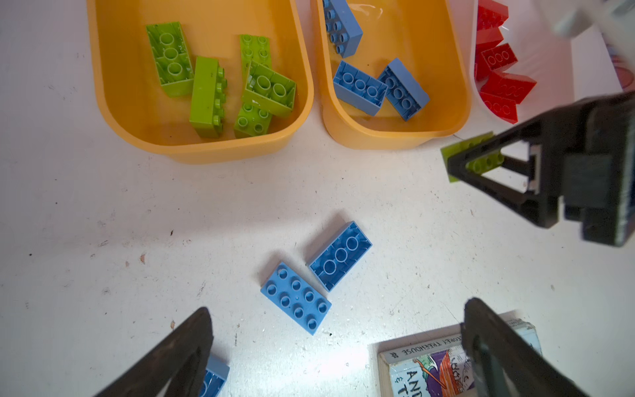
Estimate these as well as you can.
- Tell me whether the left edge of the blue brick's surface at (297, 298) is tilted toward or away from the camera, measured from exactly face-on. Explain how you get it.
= Normal (right, down, forward): x=0.22, y=-0.19, z=-0.96
Result: toward
